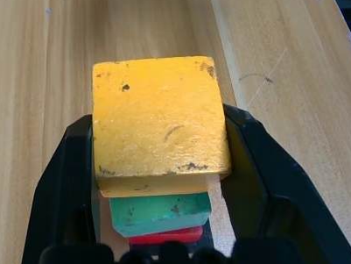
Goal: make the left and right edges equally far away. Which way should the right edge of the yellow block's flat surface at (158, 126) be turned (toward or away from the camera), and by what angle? Turn it 4° toward the camera
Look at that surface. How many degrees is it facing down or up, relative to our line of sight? 20° up
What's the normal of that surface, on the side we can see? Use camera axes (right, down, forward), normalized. [0.10, -0.32, -0.94]
